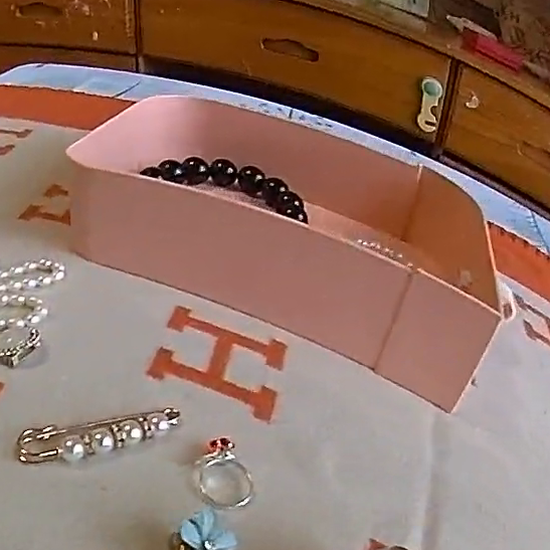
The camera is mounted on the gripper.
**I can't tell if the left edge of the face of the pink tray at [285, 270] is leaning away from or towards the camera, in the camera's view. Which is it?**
away

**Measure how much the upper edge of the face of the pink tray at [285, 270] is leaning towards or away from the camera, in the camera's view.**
towards by 27 degrees

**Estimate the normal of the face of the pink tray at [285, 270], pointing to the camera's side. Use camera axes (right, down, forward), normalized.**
(-0.25, 0.46, -0.85)

